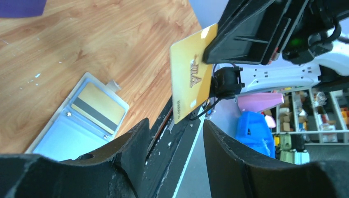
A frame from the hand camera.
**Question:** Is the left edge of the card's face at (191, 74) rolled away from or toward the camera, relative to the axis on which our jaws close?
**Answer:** Toward.

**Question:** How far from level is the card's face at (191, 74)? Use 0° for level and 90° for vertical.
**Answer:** 36°.

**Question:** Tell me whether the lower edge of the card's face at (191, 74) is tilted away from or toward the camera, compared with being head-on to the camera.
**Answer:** Away.

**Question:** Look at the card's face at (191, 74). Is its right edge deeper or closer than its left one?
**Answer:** Deeper.

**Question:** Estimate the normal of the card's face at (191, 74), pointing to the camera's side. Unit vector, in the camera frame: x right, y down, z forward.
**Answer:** (0.71, 0.44, -0.55)

